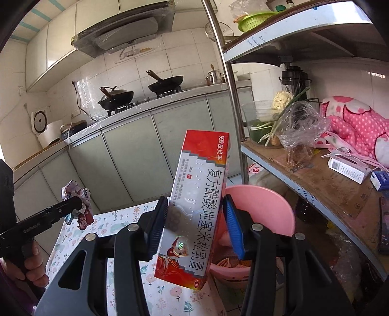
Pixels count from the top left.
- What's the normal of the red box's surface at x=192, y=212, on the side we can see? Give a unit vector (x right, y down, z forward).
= [-0.13, -0.42, -0.90]
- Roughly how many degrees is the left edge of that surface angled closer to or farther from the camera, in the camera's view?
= farther from the camera by 8 deg
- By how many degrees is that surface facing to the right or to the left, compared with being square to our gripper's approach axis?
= to the left by 10 deg
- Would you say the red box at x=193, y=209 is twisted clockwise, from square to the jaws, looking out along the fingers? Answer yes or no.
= yes
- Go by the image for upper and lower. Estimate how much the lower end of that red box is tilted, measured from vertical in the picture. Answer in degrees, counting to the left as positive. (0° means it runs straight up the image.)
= 11
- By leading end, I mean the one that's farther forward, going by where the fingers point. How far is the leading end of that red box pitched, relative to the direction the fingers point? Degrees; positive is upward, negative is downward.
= 52
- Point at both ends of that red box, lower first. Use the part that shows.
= x=177, y=287 and x=209, y=129
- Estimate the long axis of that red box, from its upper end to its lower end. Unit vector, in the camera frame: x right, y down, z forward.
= [-0.19, 0.90, -0.39]
